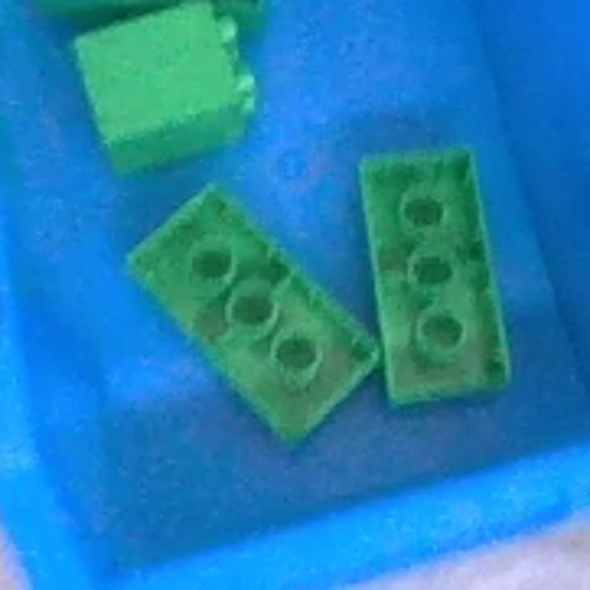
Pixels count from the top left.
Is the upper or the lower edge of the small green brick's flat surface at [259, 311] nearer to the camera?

lower

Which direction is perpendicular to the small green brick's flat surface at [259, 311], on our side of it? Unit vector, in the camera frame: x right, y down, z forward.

[-0.05, -0.18, -0.98]

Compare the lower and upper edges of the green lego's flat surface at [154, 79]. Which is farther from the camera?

upper

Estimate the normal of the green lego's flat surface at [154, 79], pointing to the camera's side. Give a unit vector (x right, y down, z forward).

[0.03, -0.16, -0.99]

